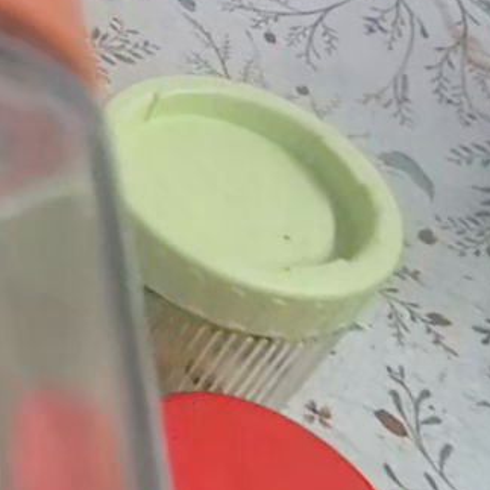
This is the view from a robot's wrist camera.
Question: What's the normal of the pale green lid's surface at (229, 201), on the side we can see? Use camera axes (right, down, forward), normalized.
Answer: (0.42, -0.60, -0.68)

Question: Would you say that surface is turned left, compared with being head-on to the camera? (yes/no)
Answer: No

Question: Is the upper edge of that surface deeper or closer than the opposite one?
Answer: Deeper

